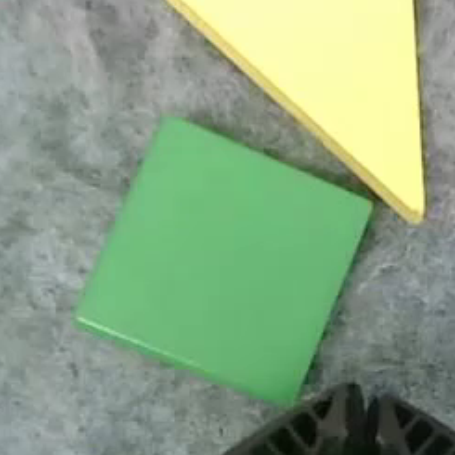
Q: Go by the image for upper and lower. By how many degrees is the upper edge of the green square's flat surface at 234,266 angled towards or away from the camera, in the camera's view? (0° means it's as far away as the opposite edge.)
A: 7° away
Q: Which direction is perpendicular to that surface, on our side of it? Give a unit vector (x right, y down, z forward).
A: x=0.01, y=-0.16, z=-0.99
